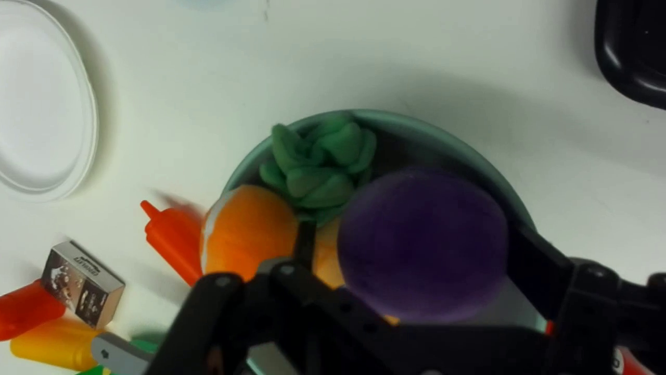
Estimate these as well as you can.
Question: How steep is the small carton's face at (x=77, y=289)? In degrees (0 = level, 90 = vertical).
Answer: 2 deg

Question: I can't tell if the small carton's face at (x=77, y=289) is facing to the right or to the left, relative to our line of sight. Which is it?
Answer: Left

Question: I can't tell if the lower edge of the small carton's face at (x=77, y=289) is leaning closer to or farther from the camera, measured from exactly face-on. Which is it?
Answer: Farther

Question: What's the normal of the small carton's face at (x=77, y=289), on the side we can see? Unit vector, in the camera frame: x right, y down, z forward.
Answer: x=-0.31, y=0.17, z=-0.93

